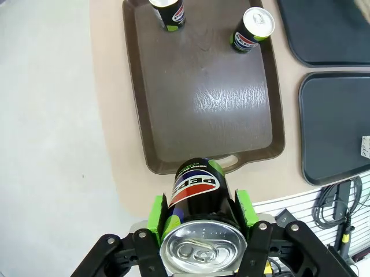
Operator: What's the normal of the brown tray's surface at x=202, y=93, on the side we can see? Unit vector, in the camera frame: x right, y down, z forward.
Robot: (-0.05, 0.18, -0.98)
